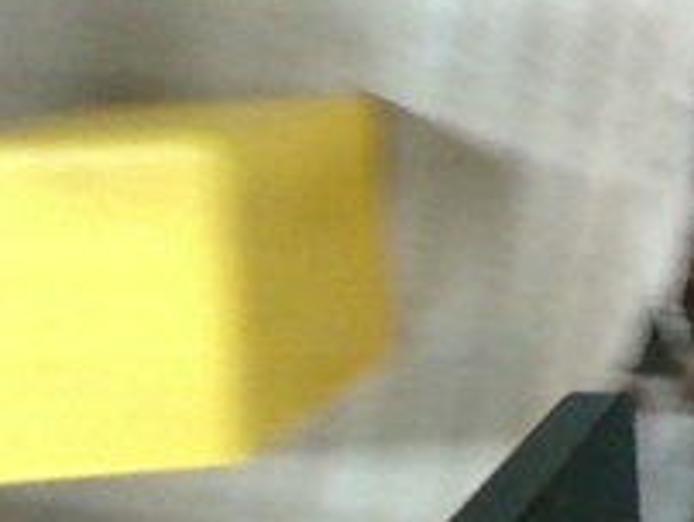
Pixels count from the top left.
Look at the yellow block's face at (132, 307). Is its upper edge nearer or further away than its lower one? Nearer
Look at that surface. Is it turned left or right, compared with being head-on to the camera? Left
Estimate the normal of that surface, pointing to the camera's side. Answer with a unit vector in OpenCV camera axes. (-0.42, 0.24, -0.87)
